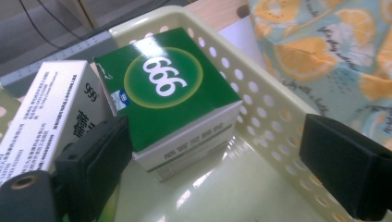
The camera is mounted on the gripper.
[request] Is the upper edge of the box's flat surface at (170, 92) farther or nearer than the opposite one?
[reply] farther
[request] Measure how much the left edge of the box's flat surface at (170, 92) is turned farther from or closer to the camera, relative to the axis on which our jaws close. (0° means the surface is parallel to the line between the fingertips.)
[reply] closer to the camera by 1°
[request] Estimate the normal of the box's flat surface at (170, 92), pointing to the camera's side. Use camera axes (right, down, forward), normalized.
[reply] (0.01, -0.48, -0.88)
